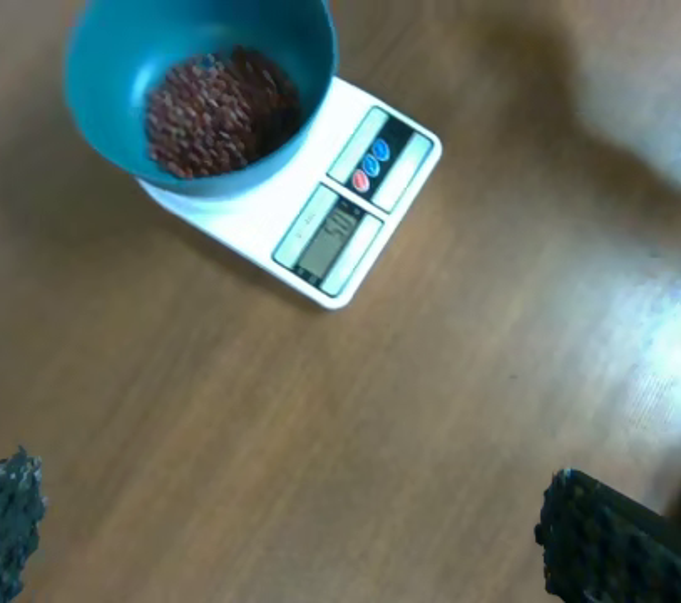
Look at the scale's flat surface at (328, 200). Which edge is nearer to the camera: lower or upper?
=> The lower edge.
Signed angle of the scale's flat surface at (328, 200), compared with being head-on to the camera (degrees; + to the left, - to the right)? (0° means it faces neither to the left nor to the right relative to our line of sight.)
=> -5
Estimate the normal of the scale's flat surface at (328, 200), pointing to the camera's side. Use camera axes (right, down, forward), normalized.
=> x=0.10, y=-0.17, z=-0.98
